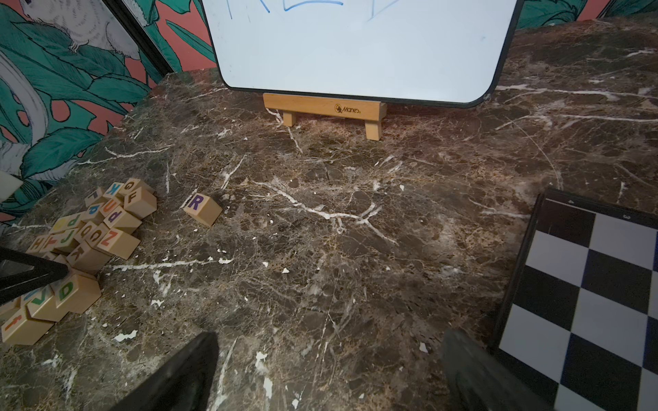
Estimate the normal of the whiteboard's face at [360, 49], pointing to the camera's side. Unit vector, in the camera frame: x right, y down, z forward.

x=-0.51, y=0.48, z=-0.71

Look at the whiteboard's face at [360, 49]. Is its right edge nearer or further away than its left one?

Nearer

